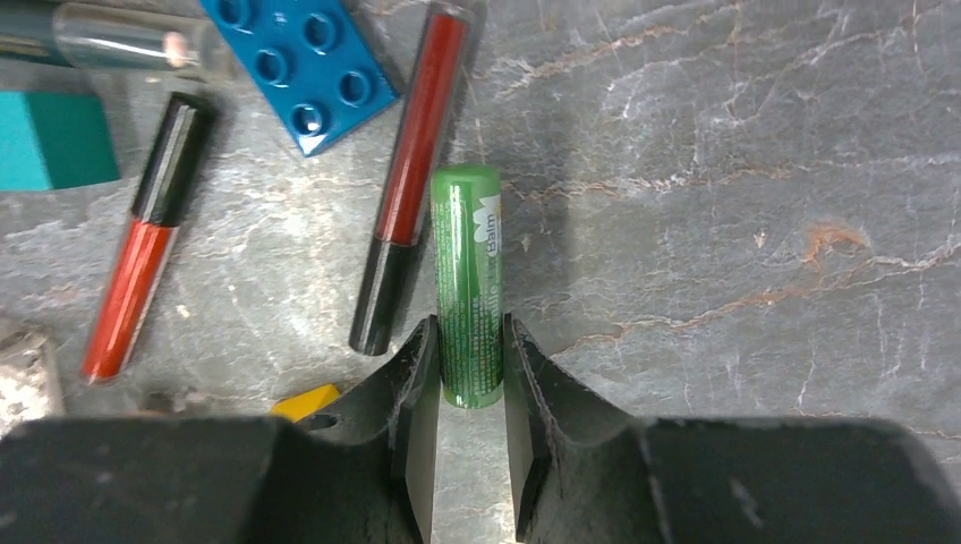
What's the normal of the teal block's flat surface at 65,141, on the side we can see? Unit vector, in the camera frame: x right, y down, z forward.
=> [1.00, 0.01, -0.05]
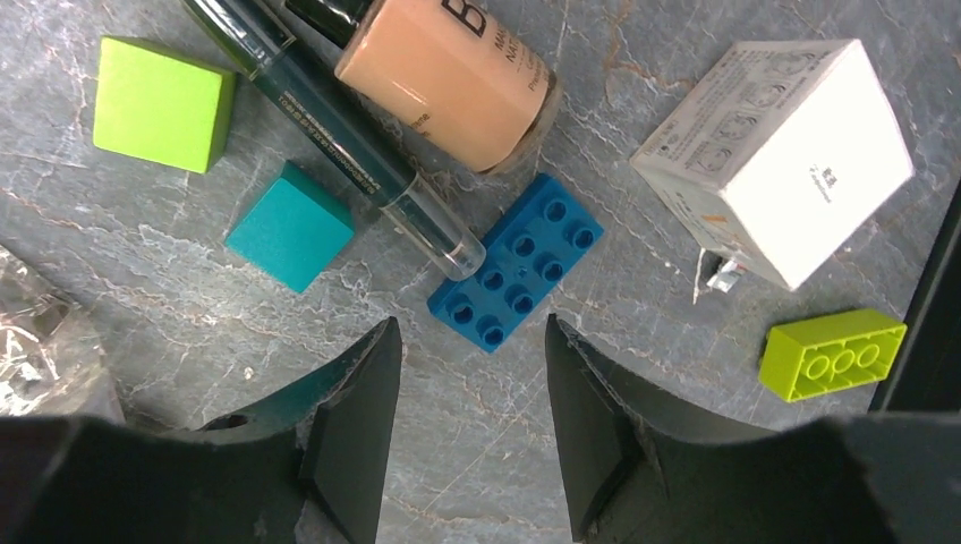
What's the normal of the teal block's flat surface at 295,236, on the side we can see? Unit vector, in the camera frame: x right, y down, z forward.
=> [0.28, 0.39, -0.88]
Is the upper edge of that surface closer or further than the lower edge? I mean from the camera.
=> closer
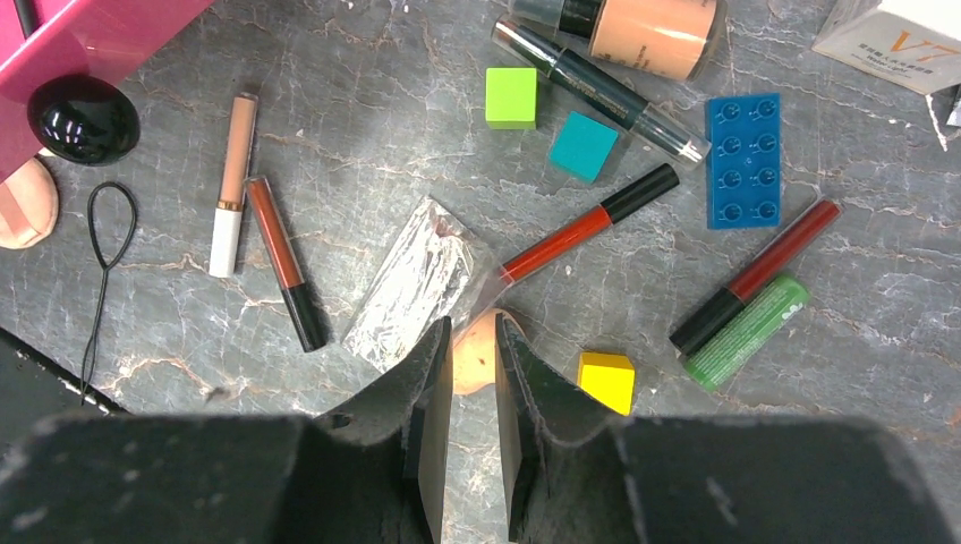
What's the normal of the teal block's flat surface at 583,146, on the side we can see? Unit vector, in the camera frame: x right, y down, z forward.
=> [-0.14, 0.13, -0.98]
